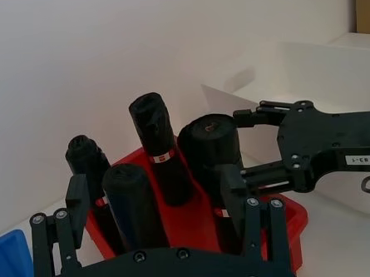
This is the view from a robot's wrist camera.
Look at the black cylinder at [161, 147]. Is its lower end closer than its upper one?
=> no
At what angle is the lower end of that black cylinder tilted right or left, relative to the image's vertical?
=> 19° right
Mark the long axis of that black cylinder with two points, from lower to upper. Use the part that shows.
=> [181, 204] and [143, 95]
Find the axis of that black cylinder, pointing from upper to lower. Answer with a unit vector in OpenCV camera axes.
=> x=0.24, y=0.79, z=0.56
